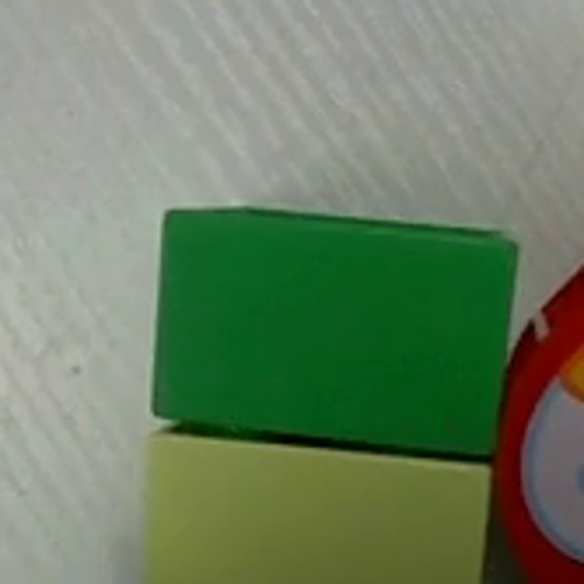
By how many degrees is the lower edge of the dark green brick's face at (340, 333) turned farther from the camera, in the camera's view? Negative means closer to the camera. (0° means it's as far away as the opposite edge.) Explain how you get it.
Normal (right, down, forward): x=-0.14, y=0.03, z=-0.99
Result: 4

